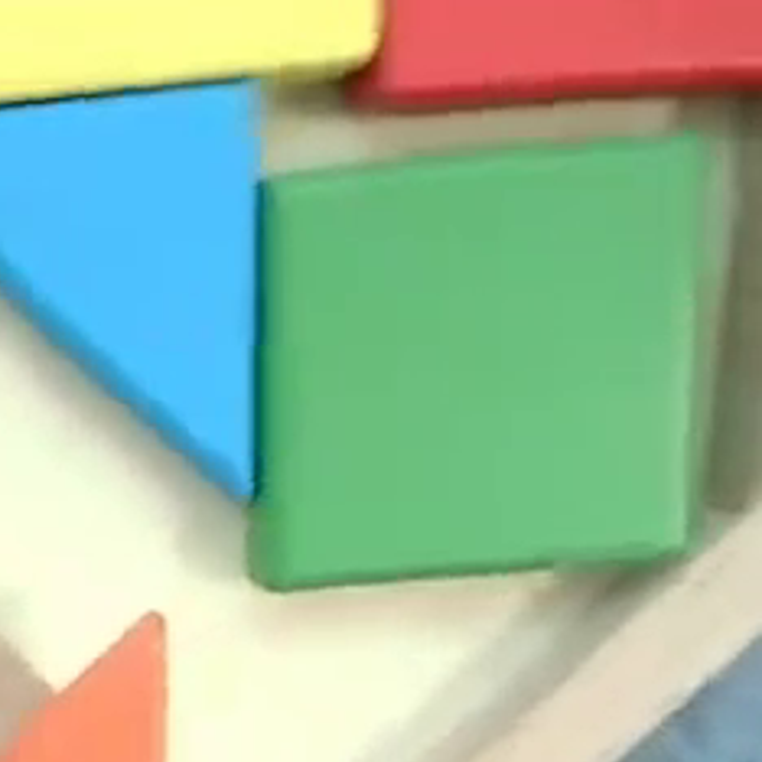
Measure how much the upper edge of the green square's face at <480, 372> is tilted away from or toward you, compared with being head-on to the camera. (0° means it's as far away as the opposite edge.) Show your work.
Normal (right, down, forward): (0.29, 0.00, -0.96)
Result: 0°
